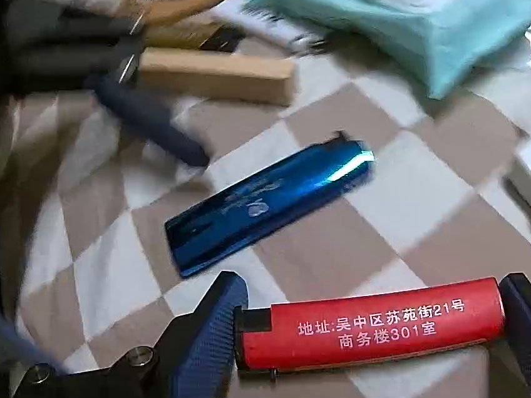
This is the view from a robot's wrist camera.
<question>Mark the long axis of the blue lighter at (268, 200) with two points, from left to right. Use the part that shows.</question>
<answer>(167, 253) and (370, 148)</answer>
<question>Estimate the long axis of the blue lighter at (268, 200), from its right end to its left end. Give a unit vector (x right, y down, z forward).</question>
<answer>x=-0.89, y=0.46, z=-0.01</answer>
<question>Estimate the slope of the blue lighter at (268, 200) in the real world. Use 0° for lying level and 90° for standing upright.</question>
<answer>0°</answer>
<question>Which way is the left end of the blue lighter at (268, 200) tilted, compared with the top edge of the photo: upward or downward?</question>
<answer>down</answer>
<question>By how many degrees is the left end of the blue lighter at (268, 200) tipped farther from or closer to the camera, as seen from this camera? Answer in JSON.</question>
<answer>{"direction": "closer", "degrees": 1}</answer>
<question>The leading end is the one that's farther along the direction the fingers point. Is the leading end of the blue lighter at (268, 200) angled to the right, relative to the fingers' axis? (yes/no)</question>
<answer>yes</answer>
